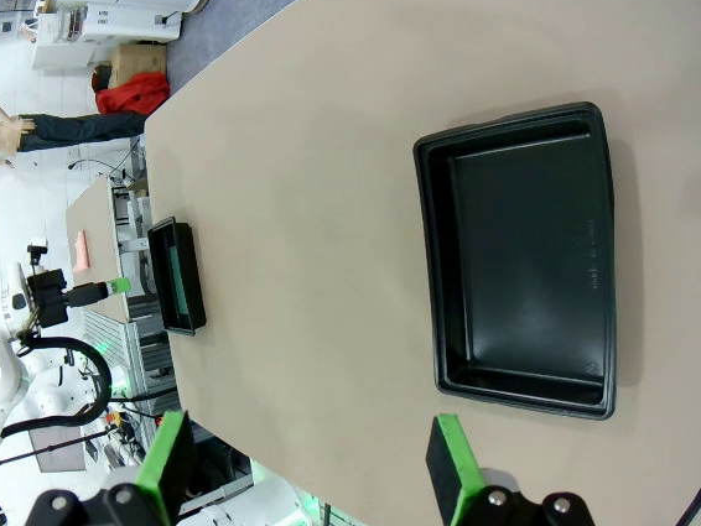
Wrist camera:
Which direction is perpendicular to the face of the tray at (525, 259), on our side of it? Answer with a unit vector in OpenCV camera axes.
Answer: x=-0.70, y=0.12, z=-0.70
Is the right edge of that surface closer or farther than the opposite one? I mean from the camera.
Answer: Closer
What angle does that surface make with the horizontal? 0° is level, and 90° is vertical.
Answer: 0°
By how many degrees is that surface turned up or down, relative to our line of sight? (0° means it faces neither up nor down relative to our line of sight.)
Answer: Down by 7°
